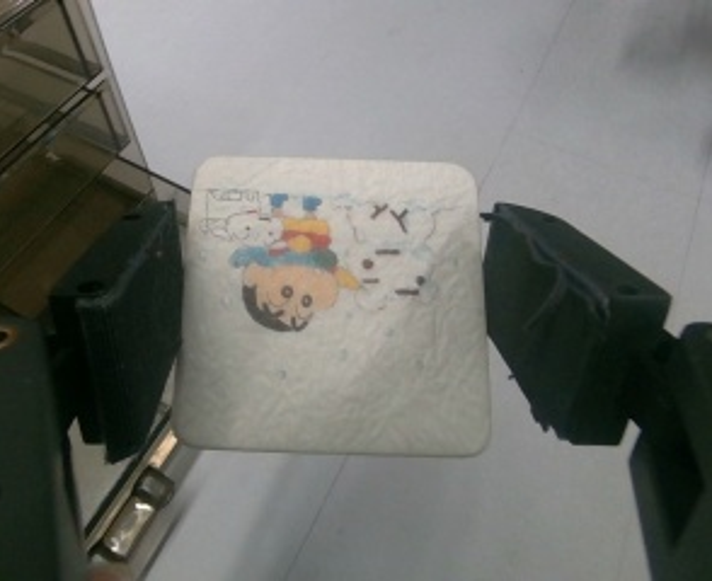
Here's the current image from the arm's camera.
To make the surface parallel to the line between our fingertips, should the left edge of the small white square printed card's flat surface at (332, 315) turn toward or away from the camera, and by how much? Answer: 0 degrees
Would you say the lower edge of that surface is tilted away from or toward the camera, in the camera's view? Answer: toward the camera
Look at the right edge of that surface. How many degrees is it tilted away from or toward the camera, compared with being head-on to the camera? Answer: 4 degrees away from the camera
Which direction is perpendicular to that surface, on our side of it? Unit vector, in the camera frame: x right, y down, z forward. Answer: [0.11, -0.23, -0.97]
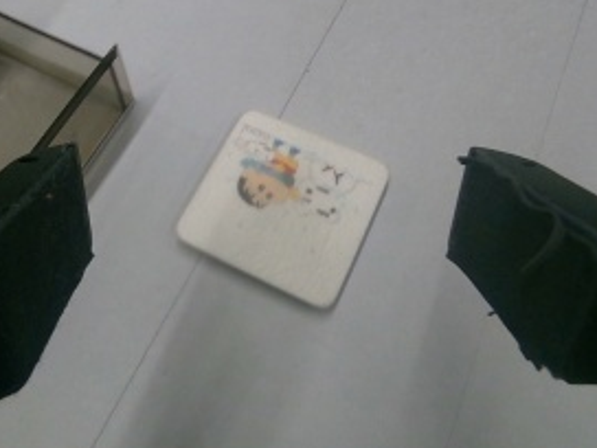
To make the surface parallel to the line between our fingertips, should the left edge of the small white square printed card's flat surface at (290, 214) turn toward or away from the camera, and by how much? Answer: turn it 1 degree toward the camera
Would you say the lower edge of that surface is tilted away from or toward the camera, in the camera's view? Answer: toward the camera
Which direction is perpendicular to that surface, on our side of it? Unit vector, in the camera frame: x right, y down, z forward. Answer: [0.10, -0.36, -0.93]
